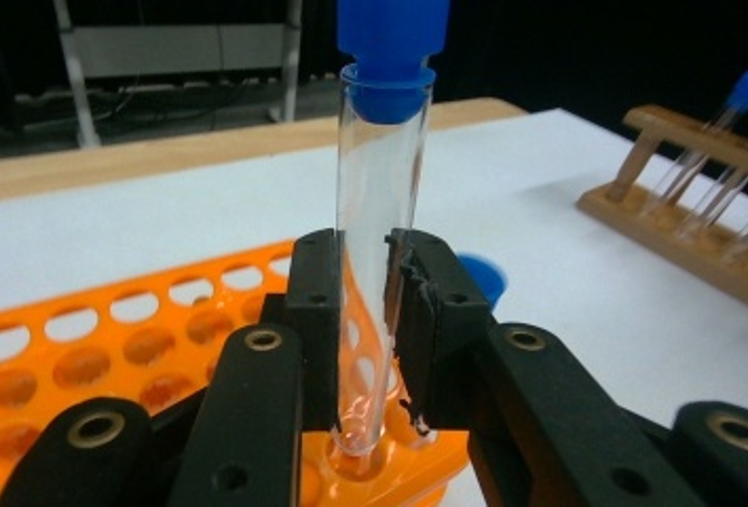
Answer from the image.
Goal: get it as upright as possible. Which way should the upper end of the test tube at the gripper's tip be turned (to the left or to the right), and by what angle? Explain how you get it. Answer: Ends: upper [386, 67]; lower [357, 456]
Axis, lower to upper (right, down, forward): [0.06, -0.79, -0.60]
Up: [0.19, -0.77, -0.61]
Result: Turn it to the right by 7 deg
